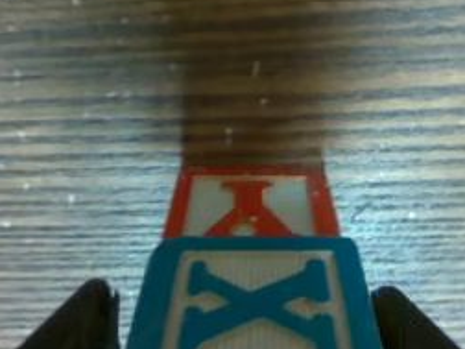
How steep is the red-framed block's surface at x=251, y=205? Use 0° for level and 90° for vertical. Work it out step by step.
Normal (right, down, forward): [0.02, -0.90, -0.43]
Up: [-0.05, 0.49, -0.87]
Result: 86°
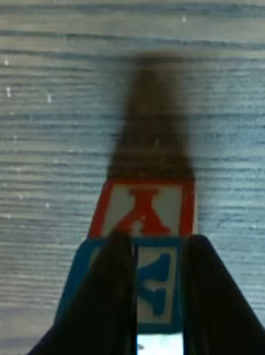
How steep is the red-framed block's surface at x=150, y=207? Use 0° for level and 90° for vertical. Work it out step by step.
Normal (right, down, forward): [-0.03, -0.80, -0.60]
Up: [-0.15, 0.61, -0.78]
Result: 89°
